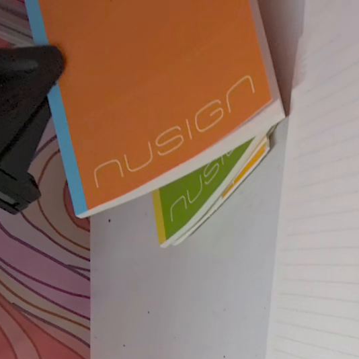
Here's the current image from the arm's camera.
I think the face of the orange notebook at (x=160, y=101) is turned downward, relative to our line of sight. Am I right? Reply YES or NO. NO
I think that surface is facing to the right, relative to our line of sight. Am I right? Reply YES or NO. NO
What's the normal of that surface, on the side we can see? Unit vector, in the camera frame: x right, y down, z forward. (-0.58, -0.35, -0.74)
